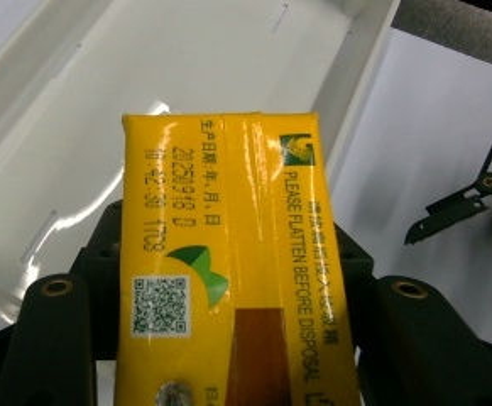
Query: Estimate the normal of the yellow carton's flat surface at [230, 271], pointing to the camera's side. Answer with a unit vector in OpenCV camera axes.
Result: x=0.21, y=-0.24, z=-0.95
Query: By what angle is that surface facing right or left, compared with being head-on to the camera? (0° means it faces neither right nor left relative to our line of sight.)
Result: 10 deg right
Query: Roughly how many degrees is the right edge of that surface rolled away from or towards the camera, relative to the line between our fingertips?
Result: 2 deg away from the camera
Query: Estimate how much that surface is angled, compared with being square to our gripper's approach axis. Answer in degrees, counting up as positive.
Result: 31
